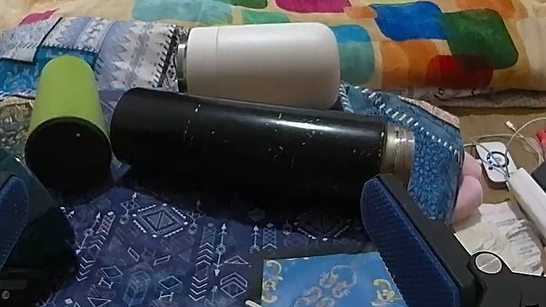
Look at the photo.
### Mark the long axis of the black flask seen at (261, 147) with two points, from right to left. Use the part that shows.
(412, 164) and (110, 124)

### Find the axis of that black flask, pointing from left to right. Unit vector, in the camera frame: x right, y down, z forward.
[0.97, 0.14, -0.21]

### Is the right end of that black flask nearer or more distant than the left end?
Nearer.

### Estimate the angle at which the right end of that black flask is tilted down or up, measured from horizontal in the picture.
Down by 8°.

